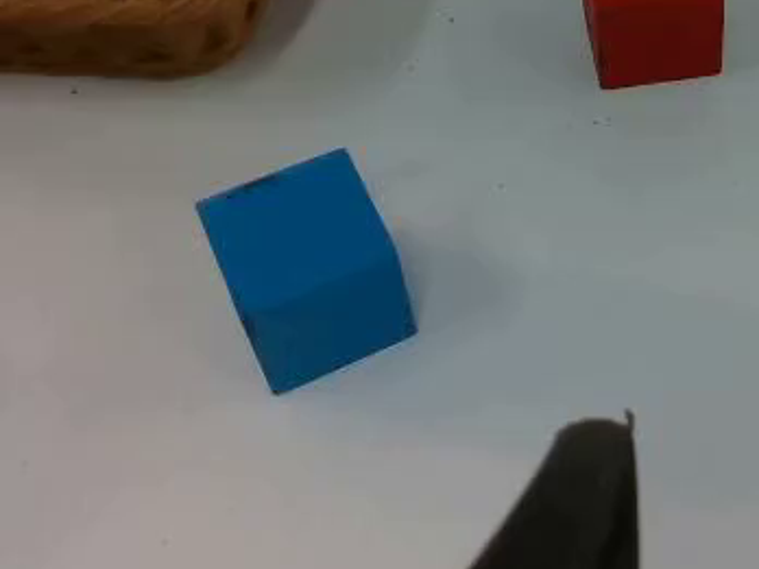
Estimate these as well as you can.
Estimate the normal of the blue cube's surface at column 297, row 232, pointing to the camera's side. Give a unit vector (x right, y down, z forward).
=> [-0.16, -0.56, -0.81]
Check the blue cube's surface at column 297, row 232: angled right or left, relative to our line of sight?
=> left
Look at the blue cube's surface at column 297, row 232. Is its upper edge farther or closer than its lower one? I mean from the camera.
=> farther
